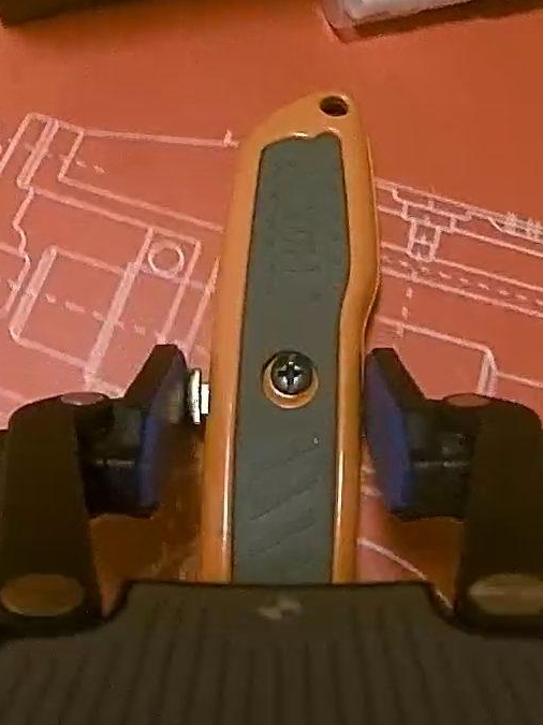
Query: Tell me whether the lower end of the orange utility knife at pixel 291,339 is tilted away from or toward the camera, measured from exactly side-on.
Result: toward the camera
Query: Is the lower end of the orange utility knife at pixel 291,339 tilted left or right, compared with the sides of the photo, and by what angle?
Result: 5 deg left
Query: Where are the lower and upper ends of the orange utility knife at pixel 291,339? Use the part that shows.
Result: 270,585 and 310,91
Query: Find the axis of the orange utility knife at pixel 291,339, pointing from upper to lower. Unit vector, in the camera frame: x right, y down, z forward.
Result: [-0.08, 0.93, -0.35]
